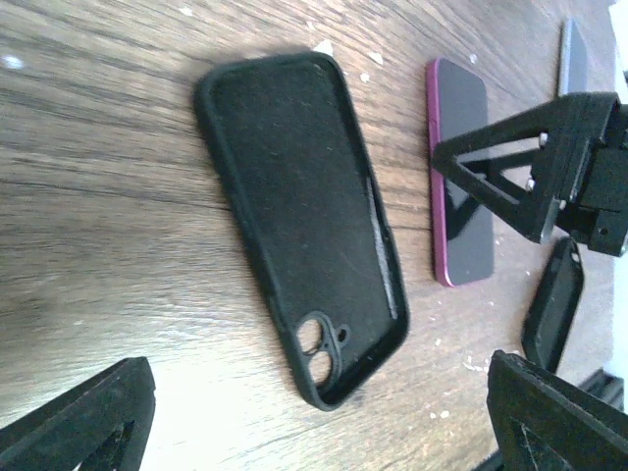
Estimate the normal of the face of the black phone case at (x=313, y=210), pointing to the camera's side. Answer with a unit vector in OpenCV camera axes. x=0.67, y=0.00, z=-0.74
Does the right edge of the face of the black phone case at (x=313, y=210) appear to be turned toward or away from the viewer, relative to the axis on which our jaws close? Away
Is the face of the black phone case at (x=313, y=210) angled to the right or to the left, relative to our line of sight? Right
